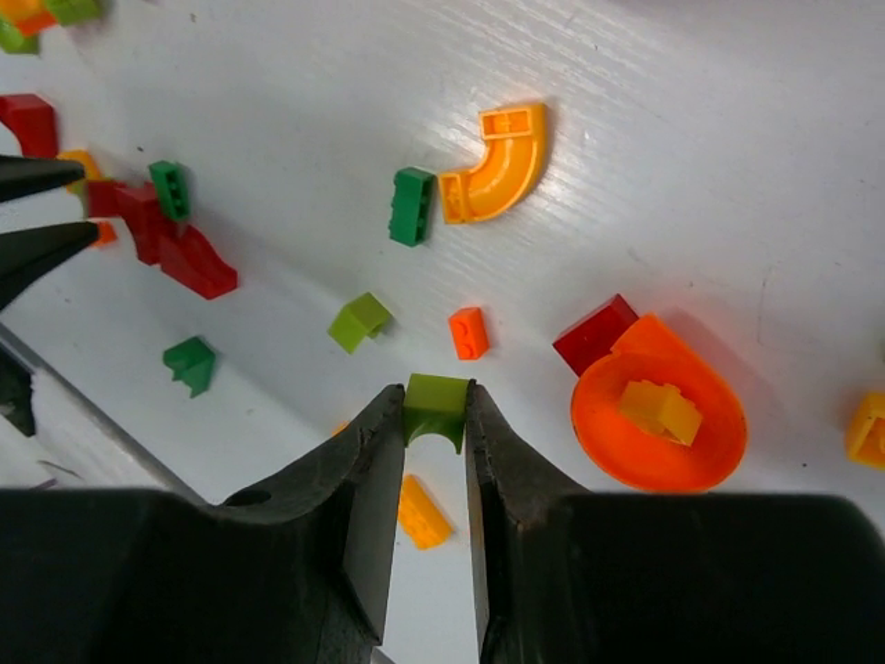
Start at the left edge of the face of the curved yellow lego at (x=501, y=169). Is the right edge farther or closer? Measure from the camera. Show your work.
Normal (right, down, forward): [-0.49, 0.38, -0.78]
Result: Closer
